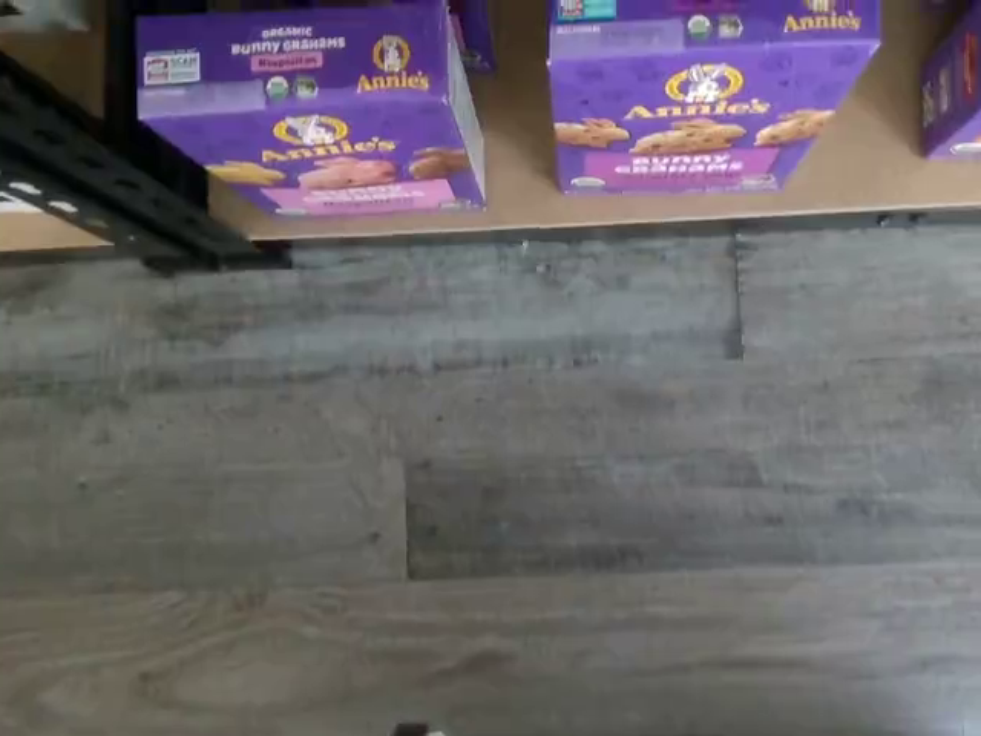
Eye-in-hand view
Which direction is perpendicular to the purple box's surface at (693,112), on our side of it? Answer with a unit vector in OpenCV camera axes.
x=0.00, y=0.99, z=-0.12

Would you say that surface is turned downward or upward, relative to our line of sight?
Down.

